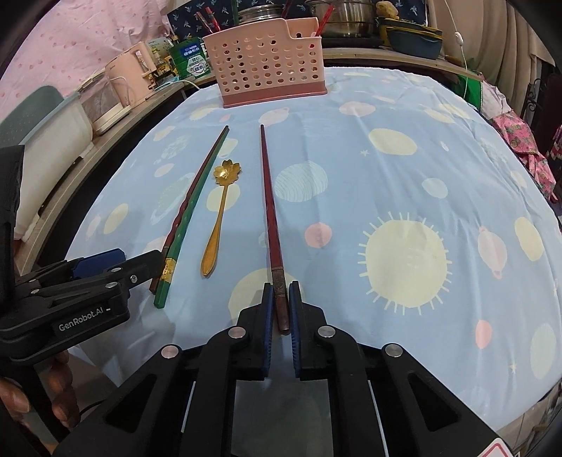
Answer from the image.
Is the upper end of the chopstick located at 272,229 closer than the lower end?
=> no
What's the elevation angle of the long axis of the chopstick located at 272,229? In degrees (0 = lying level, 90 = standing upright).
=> 1°
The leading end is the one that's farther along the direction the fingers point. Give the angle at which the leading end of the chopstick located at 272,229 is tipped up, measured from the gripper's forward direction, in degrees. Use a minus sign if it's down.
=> 39
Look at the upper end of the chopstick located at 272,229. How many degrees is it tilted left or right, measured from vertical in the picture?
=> 6° left
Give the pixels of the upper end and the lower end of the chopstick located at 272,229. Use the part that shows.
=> 261,124 and 285,334
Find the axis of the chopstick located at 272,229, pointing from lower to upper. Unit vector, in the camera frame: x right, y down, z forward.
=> x=-0.11, y=-0.78, z=0.62
